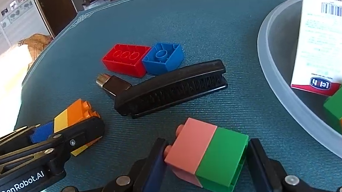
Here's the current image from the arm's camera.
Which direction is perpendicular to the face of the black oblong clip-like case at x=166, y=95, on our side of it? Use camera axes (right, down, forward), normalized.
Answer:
(0.14, 0.68, -0.72)
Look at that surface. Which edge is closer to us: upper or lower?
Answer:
upper
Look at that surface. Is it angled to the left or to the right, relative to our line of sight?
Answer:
right
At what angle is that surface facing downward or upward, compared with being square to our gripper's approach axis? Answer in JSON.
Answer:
{"direction": "down", "degrees": 29}
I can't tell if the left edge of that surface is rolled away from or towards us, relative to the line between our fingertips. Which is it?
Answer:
towards
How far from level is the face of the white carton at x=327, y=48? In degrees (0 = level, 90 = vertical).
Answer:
52°
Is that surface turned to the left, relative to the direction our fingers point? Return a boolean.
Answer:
true
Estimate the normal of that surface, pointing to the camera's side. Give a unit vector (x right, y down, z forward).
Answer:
(-0.65, 0.16, -0.75)
